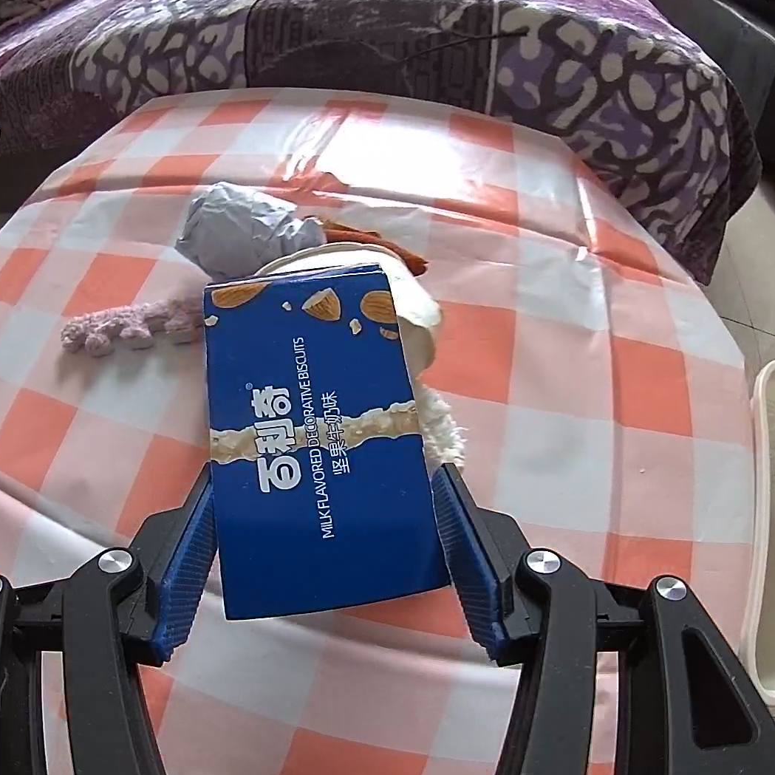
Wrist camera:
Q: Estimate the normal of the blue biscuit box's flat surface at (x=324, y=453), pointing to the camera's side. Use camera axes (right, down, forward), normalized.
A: [0.11, -0.36, -0.93]
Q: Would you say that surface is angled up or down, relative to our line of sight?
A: Up
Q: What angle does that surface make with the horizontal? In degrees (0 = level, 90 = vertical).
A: 8°
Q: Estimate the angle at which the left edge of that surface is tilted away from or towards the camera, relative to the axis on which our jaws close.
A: 0°
